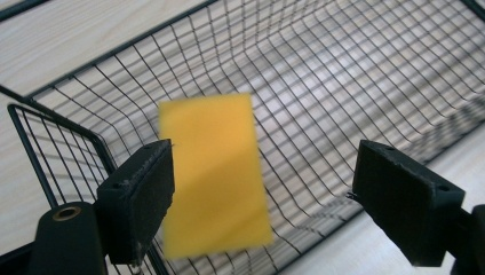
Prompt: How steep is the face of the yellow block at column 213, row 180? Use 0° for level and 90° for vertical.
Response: 1°.

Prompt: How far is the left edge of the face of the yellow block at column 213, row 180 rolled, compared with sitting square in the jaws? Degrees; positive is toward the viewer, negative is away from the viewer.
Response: 0

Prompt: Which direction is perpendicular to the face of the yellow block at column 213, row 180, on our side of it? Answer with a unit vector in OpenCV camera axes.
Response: (0.00, -0.26, -0.96)

